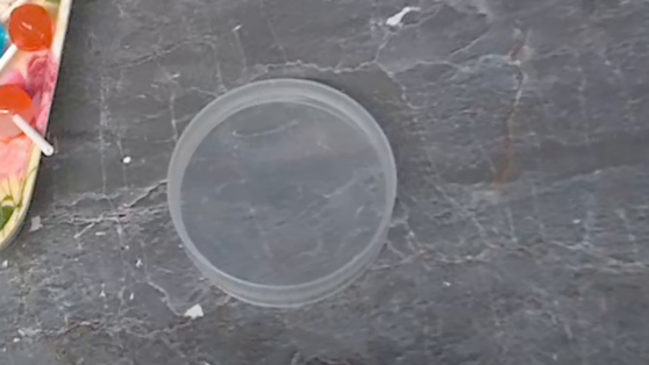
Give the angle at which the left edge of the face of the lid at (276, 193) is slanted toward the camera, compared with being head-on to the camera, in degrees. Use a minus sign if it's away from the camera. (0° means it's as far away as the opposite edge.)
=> -5
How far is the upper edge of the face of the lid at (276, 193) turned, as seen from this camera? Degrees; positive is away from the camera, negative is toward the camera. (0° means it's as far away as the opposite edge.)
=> 22
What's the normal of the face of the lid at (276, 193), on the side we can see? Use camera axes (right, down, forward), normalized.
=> [-0.03, -0.39, -0.92]
